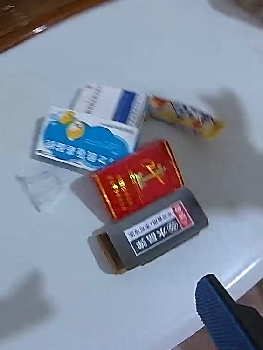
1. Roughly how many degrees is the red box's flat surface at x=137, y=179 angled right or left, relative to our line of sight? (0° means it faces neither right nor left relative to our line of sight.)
right by 19°
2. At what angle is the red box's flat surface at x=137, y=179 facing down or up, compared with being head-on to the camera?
down by 5°
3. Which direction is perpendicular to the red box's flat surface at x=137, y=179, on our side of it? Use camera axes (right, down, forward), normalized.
[0.31, 0.06, -0.95]
